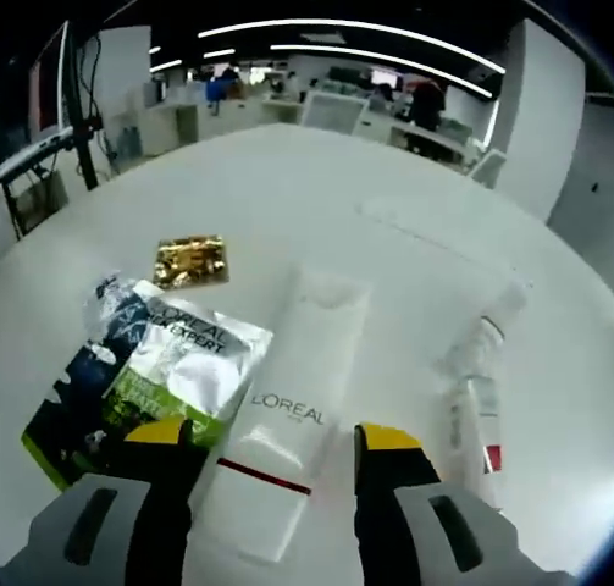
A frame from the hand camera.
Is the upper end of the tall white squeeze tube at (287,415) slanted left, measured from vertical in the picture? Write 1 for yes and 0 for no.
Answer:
0
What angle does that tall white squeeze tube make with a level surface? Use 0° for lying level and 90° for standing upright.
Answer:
8°
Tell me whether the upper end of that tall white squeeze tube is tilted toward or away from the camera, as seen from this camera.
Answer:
away from the camera
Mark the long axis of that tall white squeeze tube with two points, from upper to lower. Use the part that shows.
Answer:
(333,274) and (231,549)
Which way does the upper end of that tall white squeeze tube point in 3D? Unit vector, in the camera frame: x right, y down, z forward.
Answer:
x=0.23, y=-0.56, z=0.80
